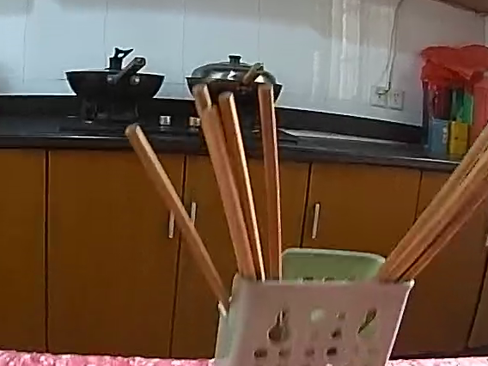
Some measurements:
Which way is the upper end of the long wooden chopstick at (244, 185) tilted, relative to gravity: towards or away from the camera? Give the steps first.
Ends: upper (223, 93); lower (261, 278)
Axis, lower to upper (right, down, forward): x=-0.17, y=-0.83, z=-0.54
Up: x=0.11, y=-0.98, z=-0.15
Result: towards

